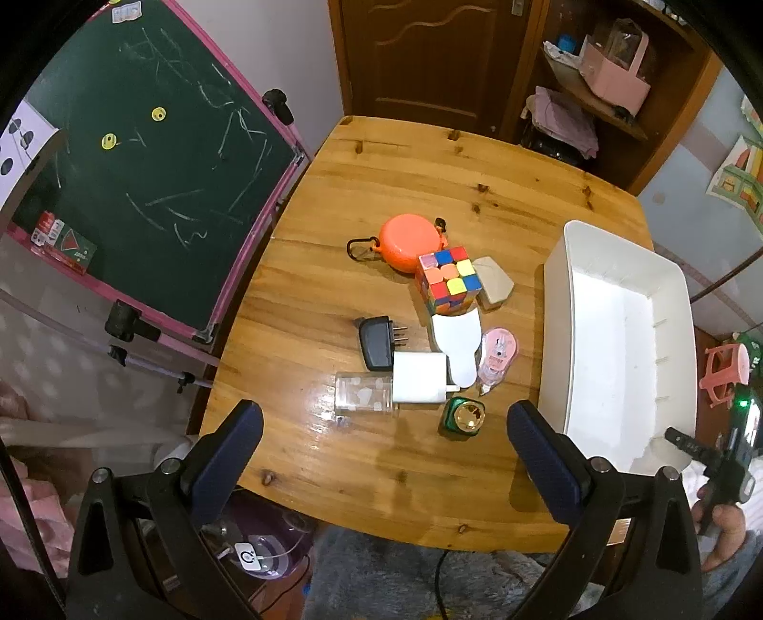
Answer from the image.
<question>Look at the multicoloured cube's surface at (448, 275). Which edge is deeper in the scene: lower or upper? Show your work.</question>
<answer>Normal (right, down, forward): x=-0.05, y=-0.35, z=-0.93
Result: Upper</answer>
